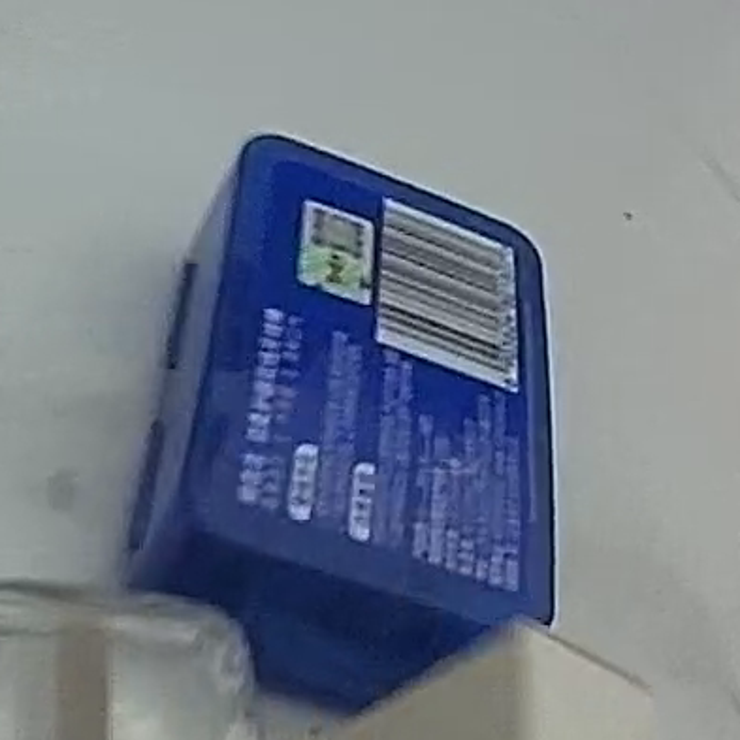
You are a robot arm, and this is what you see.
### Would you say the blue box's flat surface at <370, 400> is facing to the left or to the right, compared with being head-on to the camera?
To the right.

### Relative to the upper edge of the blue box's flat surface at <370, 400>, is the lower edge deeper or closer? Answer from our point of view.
Closer.

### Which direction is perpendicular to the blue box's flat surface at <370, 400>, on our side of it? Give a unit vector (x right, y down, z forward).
(0.40, -0.61, -0.68)

